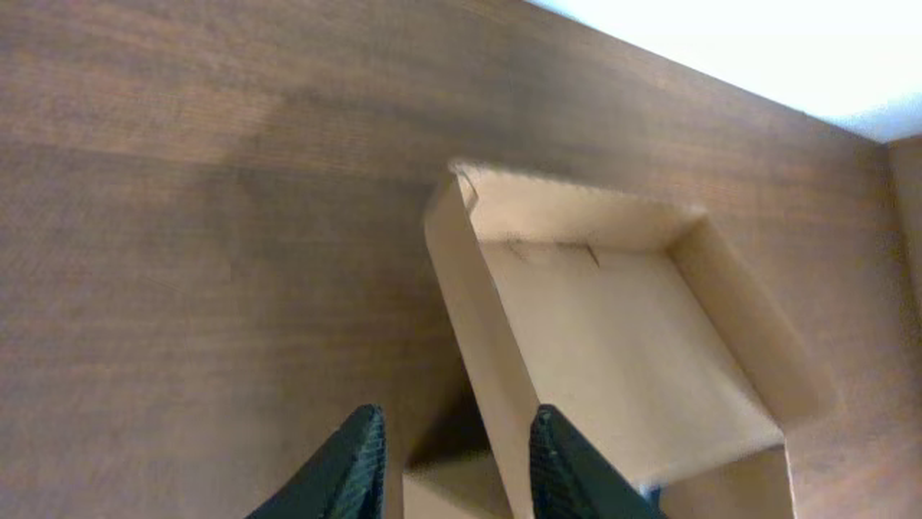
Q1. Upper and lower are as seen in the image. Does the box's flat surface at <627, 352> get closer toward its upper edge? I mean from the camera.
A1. no

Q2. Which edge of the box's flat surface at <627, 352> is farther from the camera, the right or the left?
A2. right

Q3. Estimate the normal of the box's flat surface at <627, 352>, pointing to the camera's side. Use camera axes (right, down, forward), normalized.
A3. [0.45, -0.56, -0.70]

